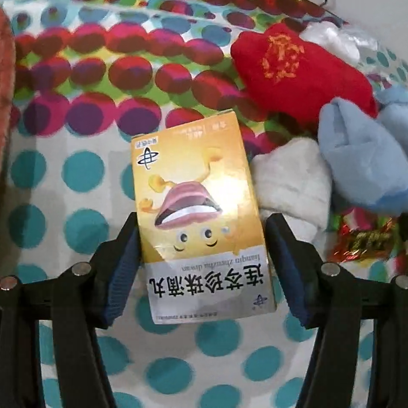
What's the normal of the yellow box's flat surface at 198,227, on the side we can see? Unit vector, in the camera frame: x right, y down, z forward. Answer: x=-0.23, y=-0.10, z=-0.97
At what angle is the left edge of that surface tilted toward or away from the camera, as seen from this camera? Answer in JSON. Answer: {"direction": "away", "degrees": 14}
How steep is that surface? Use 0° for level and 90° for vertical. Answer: 27 degrees
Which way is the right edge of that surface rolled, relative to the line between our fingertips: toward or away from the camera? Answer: toward
